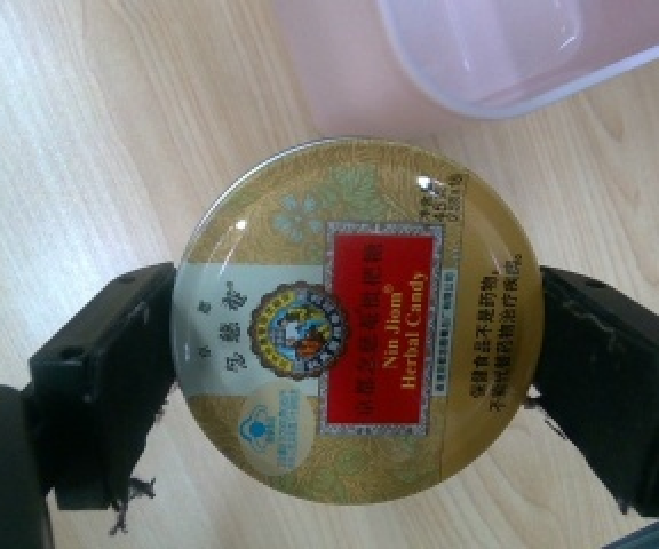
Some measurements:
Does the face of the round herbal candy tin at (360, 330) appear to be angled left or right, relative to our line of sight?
right
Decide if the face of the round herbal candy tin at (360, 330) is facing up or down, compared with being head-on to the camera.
down
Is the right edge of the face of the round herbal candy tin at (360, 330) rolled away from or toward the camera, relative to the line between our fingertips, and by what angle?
1° away
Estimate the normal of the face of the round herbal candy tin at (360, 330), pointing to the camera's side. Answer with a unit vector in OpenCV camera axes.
[0.09, 0.18, -0.98]
